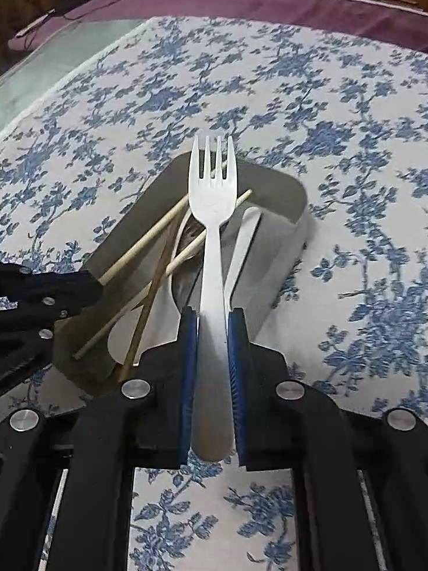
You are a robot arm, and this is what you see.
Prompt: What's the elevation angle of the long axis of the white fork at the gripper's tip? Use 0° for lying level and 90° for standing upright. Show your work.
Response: Ends: lower [213, 461]; upper [212, 136]
Axis, upper to lower (right, down, forward): (0.00, 0.77, -0.63)
Up: (-0.17, -0.45, -0.87)
Result: 12 degrees

